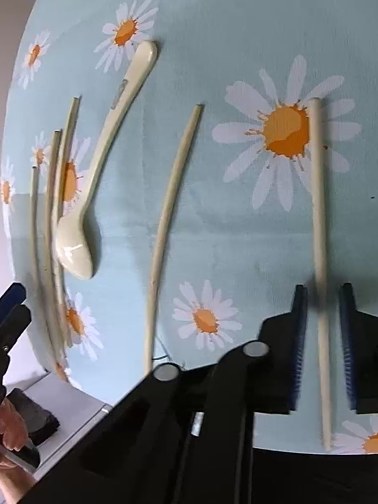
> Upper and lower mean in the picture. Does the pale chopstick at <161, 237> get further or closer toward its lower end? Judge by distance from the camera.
further
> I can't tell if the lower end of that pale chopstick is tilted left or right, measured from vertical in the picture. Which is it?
left
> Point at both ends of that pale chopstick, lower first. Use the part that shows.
<148, 374> and <198, 103>
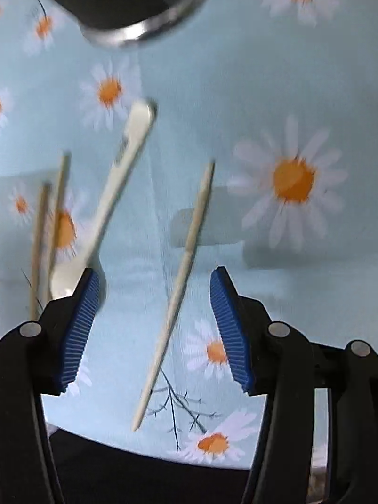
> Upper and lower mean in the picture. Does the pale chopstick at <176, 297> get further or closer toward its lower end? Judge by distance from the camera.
further
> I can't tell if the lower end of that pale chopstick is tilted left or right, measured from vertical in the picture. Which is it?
left
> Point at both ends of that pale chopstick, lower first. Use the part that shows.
<133, 431> and <211, 160>
